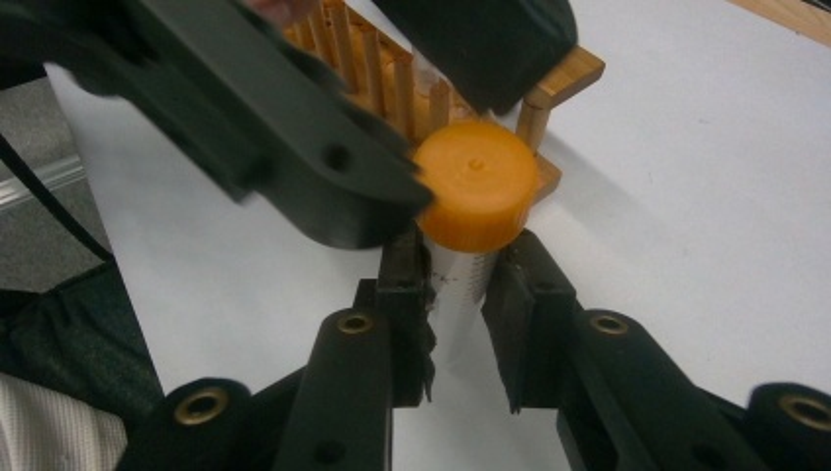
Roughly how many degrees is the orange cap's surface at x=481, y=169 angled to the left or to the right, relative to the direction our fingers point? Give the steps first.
Normal (right, down, forward): [-0.01, -0.45, -0.89]
Fingers: [-0.01, -0.31, 0.95]
Result: 1 deg left
